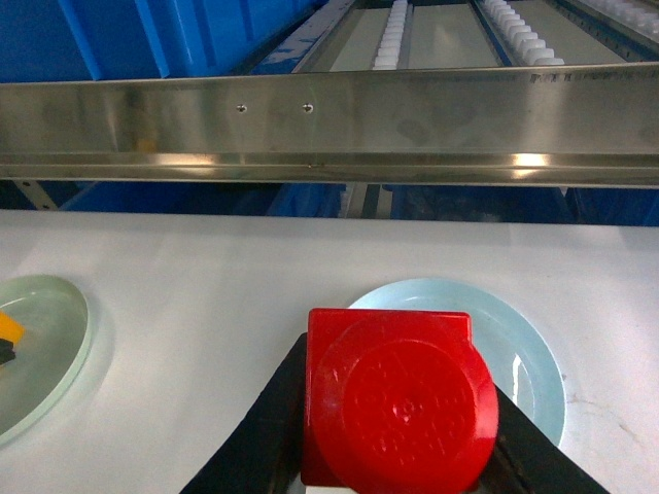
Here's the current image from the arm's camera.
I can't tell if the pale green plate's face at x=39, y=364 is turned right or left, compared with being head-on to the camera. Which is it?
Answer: left
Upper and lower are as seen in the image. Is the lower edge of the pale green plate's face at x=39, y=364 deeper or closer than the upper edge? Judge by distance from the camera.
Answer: closer
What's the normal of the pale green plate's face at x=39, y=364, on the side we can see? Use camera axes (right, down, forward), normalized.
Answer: [-0.15, -0.65, -0.74]
